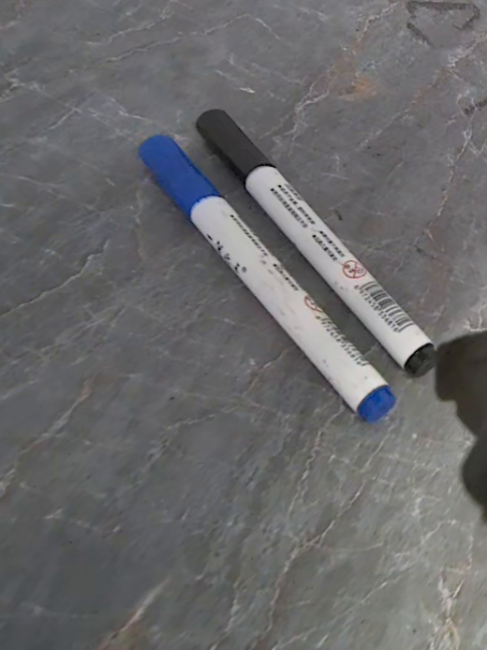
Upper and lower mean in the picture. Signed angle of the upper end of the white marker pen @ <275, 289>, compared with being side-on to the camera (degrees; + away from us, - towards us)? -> 32
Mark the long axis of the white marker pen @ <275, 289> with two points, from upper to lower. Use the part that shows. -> <145, 140> and <385, 415>
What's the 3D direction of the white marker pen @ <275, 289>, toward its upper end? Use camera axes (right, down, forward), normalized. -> [-0.53, -0.69, 0.50]
